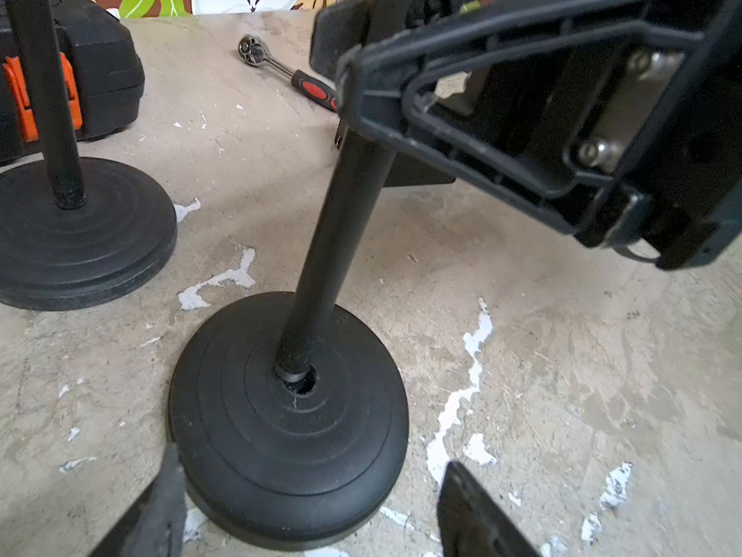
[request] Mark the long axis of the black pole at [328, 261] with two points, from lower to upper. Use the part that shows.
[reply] [283, 382] and [373, 140]
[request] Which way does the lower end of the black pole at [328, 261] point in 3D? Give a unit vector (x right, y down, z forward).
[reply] (-0.35, 0.70, 0.62)
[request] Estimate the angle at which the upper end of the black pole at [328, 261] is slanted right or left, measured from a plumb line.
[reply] 3° right
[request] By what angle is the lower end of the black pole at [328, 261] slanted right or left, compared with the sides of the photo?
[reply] 20° left
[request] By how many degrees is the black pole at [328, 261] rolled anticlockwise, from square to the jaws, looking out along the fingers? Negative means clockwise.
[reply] -16
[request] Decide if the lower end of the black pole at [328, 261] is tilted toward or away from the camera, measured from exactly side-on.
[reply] away from the camera
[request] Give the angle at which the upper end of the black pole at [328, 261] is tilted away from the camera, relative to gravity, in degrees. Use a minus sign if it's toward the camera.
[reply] 3
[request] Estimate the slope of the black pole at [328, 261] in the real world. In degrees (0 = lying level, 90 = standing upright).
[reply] 86°
